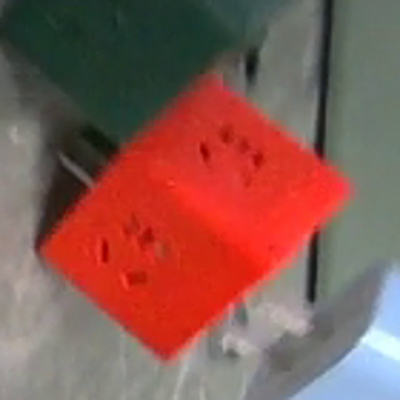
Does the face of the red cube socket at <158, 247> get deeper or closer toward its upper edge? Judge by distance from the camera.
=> closer
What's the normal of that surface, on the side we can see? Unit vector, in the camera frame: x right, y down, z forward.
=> x=-0.36, y=0.42, z=-0.84
